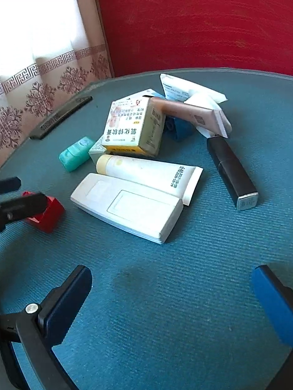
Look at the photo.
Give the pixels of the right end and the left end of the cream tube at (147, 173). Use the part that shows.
(198, 187) and (97, 161)
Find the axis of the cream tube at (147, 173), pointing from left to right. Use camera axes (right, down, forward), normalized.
[0.87, 0.27, -0.42]
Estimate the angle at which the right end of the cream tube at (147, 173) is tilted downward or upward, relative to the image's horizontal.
14° down
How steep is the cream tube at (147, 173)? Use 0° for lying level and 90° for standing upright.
6°
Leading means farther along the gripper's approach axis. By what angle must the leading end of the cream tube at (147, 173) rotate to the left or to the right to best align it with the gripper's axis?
turn it 69° right
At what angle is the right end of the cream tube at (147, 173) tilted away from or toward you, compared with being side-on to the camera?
28° toward
